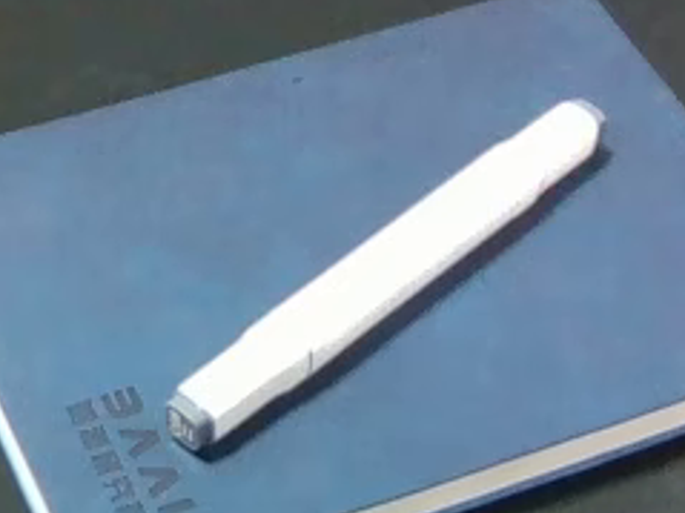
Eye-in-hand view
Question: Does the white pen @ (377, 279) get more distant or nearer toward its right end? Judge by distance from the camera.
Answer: more distant

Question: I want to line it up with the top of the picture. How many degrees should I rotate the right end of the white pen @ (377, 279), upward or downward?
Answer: turn it downward by 37°

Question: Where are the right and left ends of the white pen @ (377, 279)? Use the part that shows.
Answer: (599, 111) and (171, 434)

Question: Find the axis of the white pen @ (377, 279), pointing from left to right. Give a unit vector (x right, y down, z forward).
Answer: (0.66, -0.48, 0.58)

